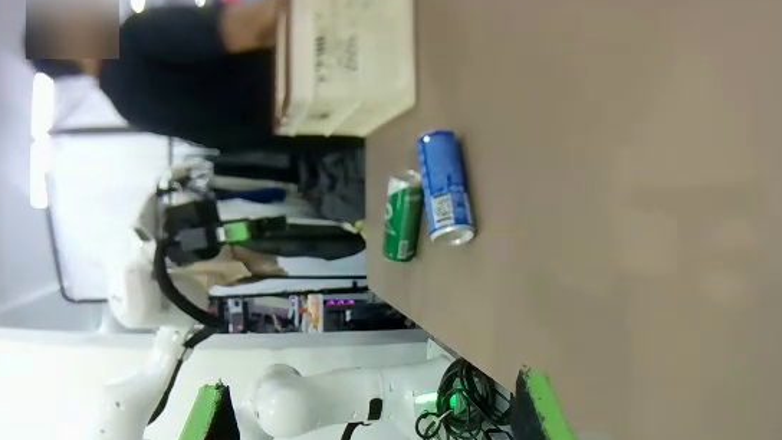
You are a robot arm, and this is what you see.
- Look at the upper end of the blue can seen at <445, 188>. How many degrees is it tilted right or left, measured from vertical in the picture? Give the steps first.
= Ends: upper <434, 131>; lower <455, 245>
Result: left by 10 degrees
